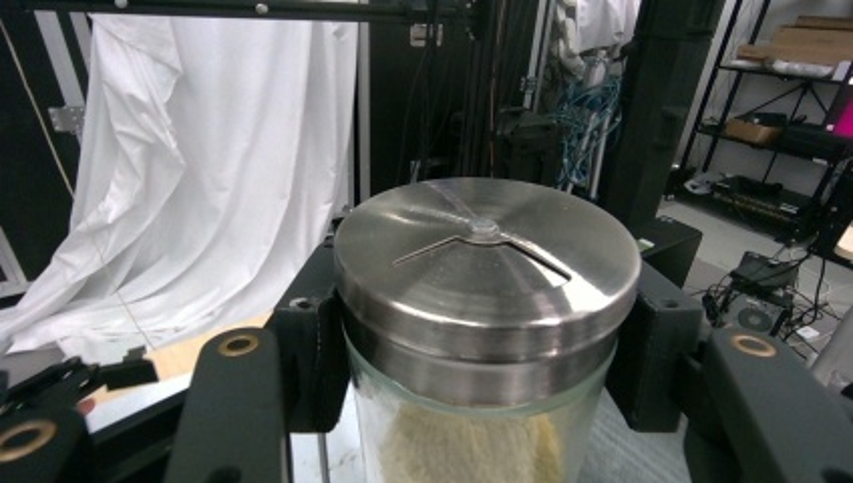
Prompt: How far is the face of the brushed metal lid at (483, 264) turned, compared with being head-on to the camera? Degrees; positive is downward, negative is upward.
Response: -55

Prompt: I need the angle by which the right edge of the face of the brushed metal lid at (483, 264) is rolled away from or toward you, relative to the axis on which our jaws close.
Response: 0°

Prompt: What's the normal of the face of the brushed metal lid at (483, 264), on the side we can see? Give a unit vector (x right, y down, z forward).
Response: (0.02, -0.84, -0.54)

